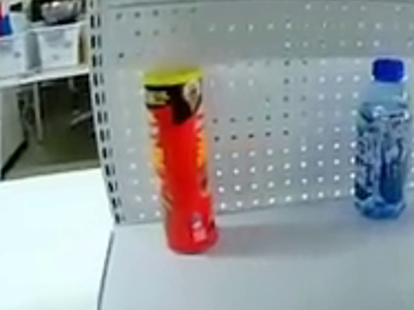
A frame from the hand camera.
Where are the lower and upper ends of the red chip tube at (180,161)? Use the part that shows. (194,254) and (173,67)
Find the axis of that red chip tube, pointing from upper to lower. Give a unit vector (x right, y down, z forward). [0.09, 0.92, 0.37]
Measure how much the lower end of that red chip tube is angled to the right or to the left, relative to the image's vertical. 7 deg right
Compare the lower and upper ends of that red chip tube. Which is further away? lower
